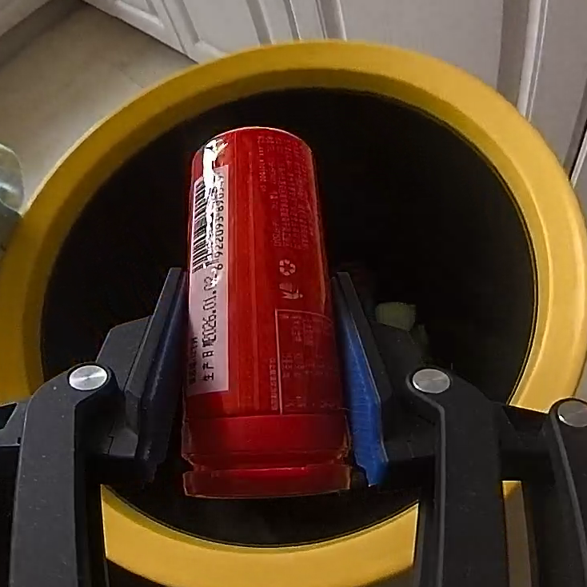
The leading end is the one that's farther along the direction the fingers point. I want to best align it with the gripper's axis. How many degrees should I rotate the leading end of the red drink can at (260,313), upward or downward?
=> Turn it 38 deg down
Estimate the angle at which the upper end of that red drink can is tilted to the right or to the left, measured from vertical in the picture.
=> 5 deg left
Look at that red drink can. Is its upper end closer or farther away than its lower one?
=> Farther away
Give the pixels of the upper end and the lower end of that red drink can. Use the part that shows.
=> (245,127) and (275,497)
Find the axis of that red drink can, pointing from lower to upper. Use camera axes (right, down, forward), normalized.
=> x=-0.11, y=-0.92, z=0.38
